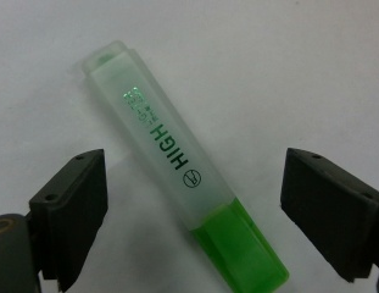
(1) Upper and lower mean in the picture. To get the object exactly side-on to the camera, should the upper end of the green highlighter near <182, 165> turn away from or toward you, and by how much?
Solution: Turn it away from me by 6 deg
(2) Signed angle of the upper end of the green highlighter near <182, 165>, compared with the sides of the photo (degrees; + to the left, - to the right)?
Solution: 35
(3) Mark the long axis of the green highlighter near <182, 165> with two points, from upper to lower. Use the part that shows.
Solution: <101, 48> and <270, 292>
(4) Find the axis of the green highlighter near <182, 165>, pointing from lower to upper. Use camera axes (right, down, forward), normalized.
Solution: [-0.57, -0.82, -0.03]
